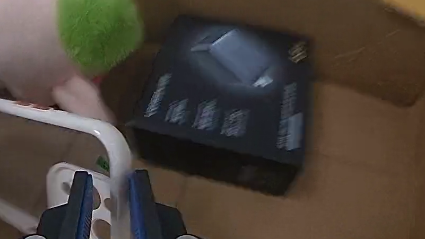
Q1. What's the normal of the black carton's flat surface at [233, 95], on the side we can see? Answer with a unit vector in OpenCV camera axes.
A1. x=0.06, y=-0.54, z=-0.84

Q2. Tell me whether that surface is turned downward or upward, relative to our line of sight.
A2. Upward

